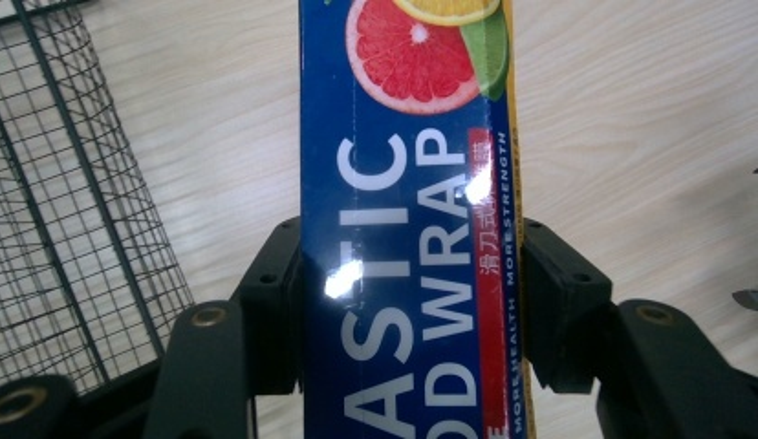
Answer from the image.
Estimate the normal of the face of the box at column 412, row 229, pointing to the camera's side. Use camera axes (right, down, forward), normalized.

[-0.05, -0.10, -0.99]

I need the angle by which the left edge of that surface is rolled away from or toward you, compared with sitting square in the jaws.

away by 4°

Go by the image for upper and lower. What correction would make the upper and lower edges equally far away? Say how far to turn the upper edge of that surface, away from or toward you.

turn it toward me by 4°

